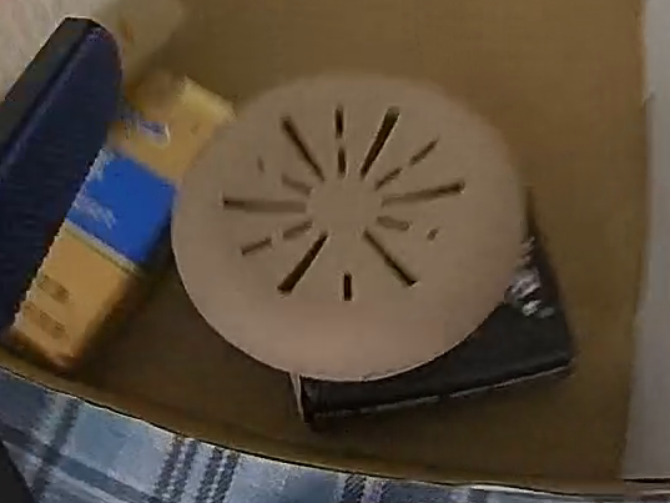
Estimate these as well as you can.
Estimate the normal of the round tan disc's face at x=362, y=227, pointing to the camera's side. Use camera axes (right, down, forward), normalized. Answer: (-0.10, -0.38, -0.92)
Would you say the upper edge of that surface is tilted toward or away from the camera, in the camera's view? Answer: away
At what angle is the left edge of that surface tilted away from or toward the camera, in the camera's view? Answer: away by 5°
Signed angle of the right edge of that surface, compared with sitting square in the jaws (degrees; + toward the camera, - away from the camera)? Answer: 2
